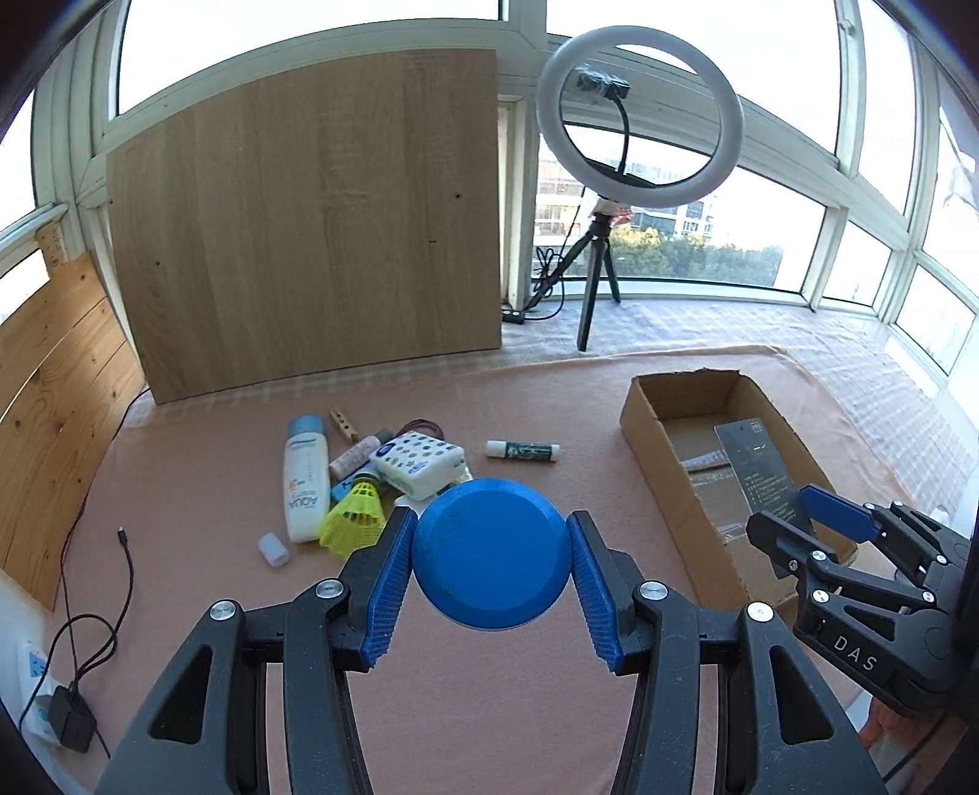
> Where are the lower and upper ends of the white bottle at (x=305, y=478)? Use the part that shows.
(x=303, y=543) and (x=311, y=414)
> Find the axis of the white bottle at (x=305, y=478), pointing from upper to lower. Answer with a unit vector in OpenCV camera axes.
(0.25, 0.67, -0.70)
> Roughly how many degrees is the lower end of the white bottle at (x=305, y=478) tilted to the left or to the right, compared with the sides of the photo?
3° to the left.
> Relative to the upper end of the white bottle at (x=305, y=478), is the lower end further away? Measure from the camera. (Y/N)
N
